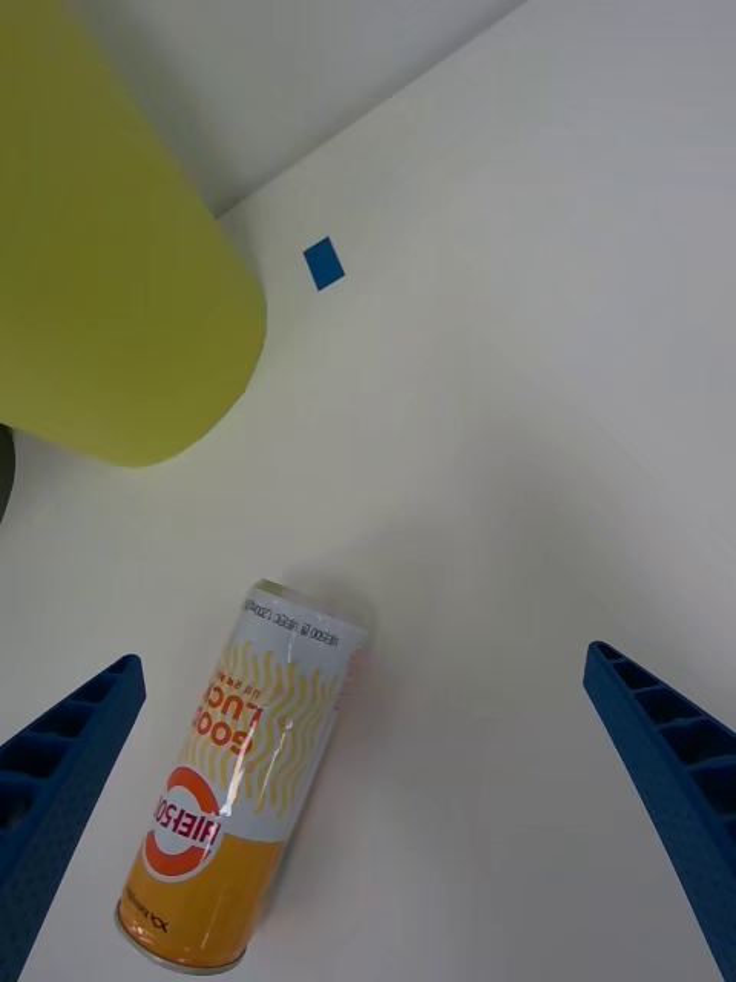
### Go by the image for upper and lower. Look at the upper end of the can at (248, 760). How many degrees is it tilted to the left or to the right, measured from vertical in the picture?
21 deg to the right

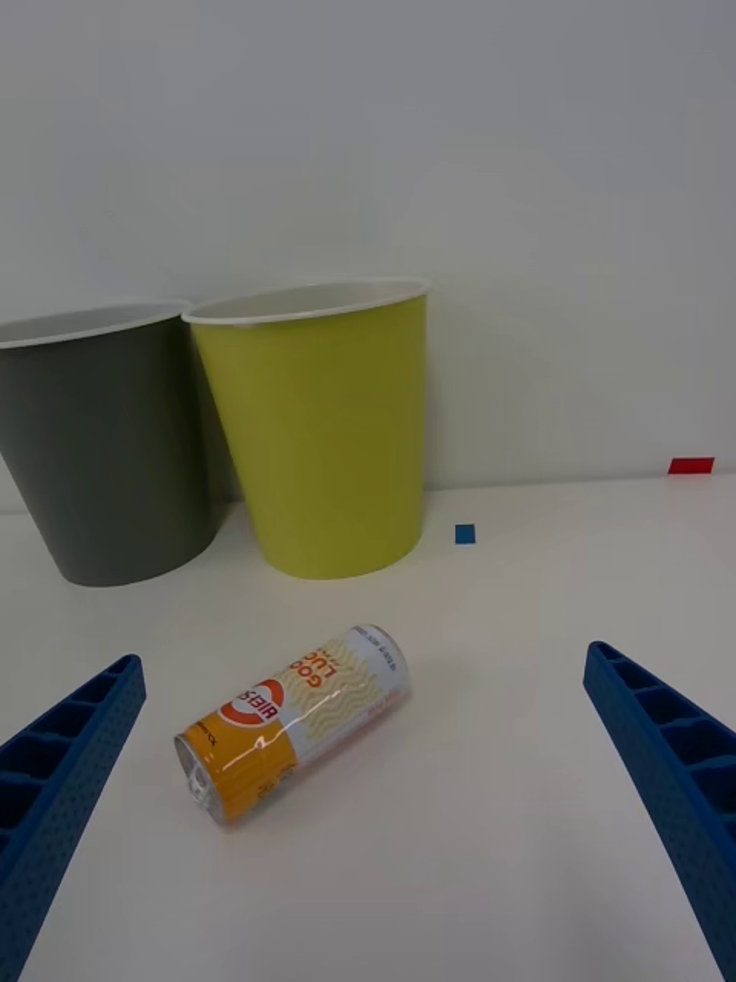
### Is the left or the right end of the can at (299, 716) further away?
the right end

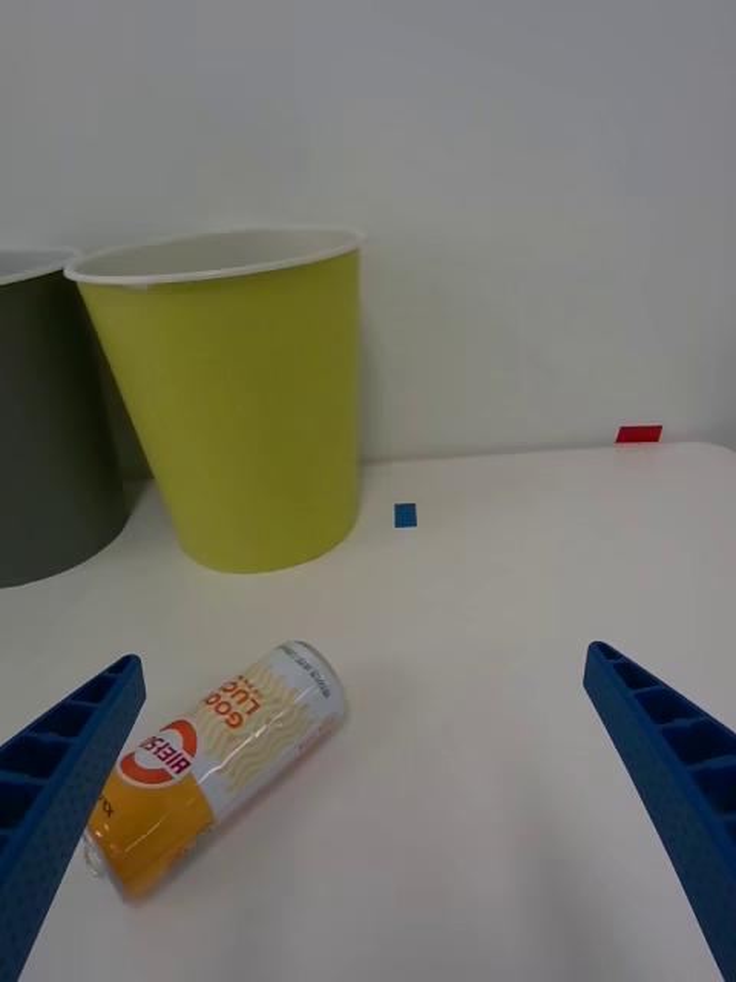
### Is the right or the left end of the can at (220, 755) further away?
the right end

